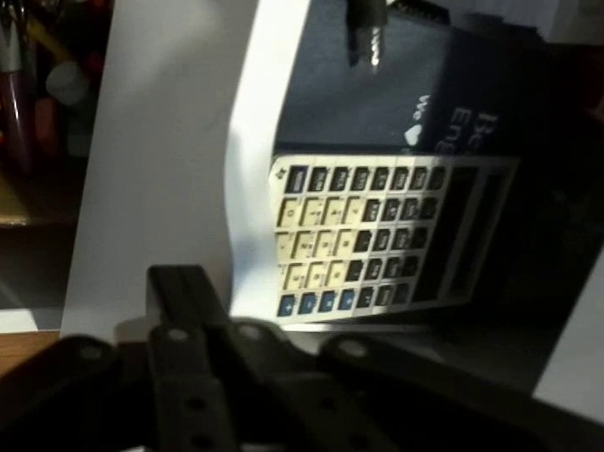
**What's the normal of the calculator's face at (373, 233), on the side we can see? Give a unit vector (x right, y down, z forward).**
[0.66, 0.34, -0.67]

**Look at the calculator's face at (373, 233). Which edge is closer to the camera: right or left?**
The left edge.

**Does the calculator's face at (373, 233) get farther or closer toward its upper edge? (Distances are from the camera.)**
Closer.

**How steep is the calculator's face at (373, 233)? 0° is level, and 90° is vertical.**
2°.

